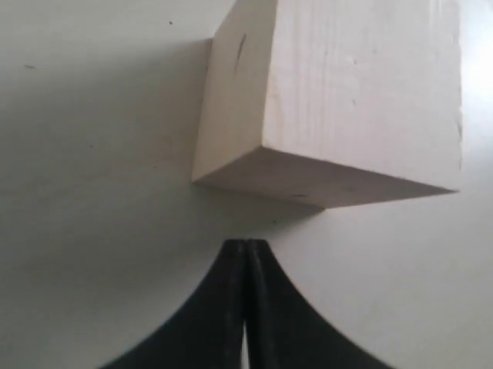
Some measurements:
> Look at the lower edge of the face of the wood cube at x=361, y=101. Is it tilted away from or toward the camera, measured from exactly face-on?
toward the camera
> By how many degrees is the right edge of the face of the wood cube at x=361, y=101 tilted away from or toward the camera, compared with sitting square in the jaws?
22 degrees away from the camera
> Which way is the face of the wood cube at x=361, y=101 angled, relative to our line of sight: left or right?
right
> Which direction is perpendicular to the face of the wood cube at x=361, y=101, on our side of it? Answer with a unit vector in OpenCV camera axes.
[0.38, -0.14, -0.91]
